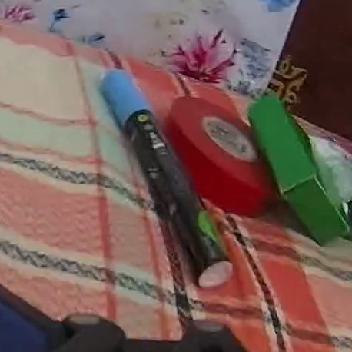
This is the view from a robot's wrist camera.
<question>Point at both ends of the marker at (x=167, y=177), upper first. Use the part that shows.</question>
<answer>(x=107, y=72) and (x=218, y=286)</answer>
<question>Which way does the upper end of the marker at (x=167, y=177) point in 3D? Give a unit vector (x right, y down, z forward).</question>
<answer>(-0.38, -0.64, 0.67)</answer>
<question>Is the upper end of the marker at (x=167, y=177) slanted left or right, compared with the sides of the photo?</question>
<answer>left</answer>
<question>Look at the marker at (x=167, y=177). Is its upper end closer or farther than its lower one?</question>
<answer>farther</answer>
